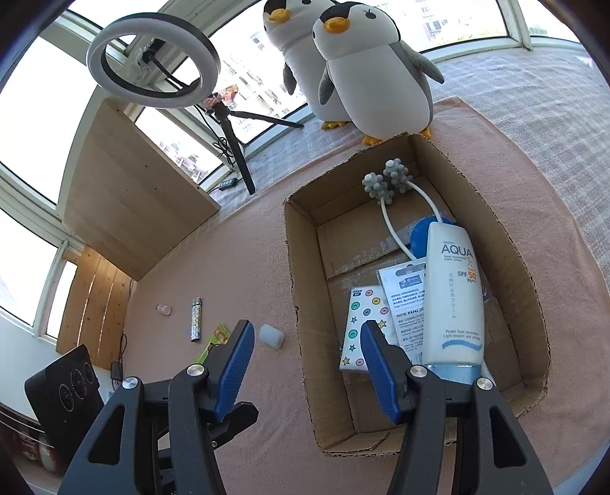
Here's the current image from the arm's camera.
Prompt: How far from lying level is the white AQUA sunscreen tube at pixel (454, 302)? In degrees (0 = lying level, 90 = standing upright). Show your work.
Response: Ends: upper (445, 219); lower (451, 385)
Axis, lower to upper (right, down, forward): (0.24, -0.80, 0.55)
Up: (-0.56, -0.45, -0.70)
Result: 9°

